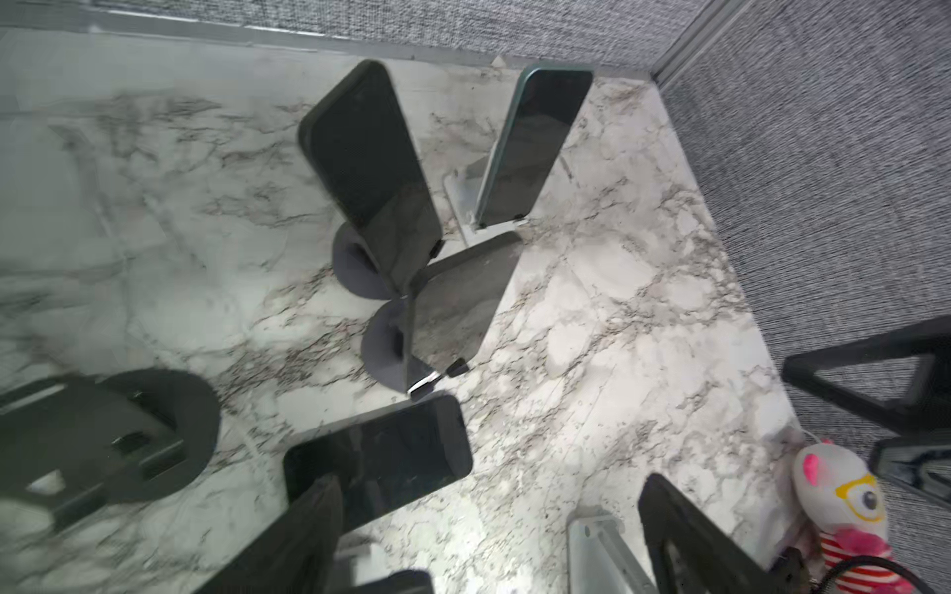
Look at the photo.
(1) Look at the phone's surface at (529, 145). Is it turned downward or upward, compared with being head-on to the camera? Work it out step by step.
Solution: Normal (right, down, forward): [0.48, 0.79, -0.39]
Result: Down
